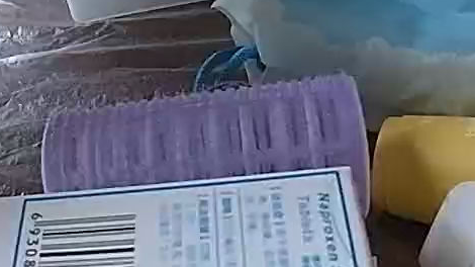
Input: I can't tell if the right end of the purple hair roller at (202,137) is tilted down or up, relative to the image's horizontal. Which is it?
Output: Up
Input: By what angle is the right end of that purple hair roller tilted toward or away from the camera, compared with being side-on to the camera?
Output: Toward by 4 degrees
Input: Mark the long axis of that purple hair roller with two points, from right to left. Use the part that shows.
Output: (364,114) and (39,162)
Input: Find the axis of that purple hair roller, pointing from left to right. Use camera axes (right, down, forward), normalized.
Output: (0.99, -0.14, -0.01)
